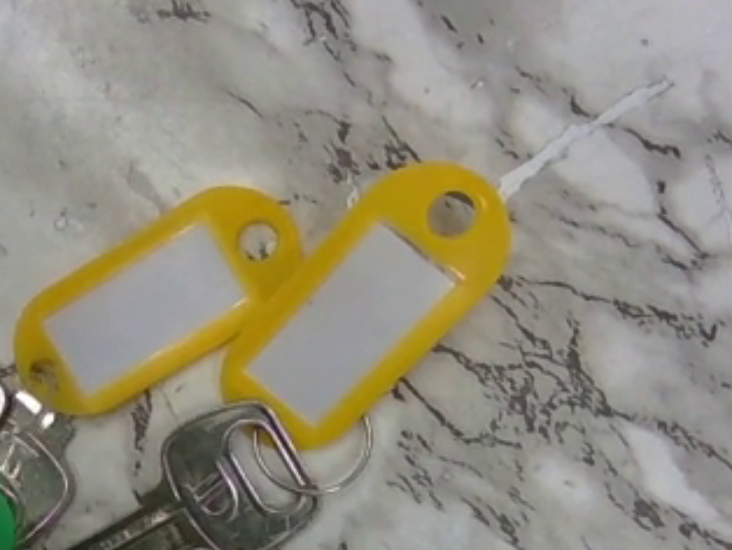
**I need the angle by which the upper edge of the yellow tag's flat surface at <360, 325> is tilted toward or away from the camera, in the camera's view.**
Toward by 12 deg

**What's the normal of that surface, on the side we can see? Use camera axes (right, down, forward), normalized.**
(0.01, 0.16, -0.99)

